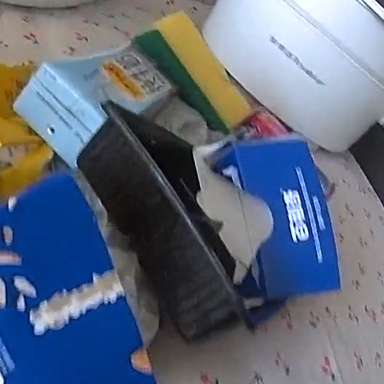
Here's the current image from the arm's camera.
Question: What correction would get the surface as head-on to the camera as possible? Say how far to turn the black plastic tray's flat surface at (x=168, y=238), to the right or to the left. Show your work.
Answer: Normal (right, down, forward): (-0.54, 0.07, -0.84)
Result: Turn it 37° right.

